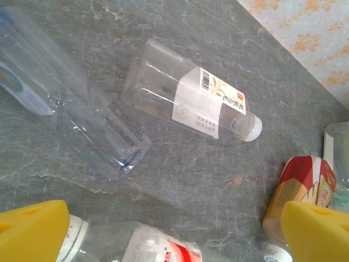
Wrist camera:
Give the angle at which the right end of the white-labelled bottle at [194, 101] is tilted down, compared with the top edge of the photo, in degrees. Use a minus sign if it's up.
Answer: 27
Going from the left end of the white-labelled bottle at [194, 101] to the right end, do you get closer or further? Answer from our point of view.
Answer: Further
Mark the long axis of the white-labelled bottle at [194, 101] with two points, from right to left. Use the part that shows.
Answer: [259, 134] and [129, 68]
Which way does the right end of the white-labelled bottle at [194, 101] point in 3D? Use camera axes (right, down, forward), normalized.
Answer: [0.80, 0.31, 0.52]
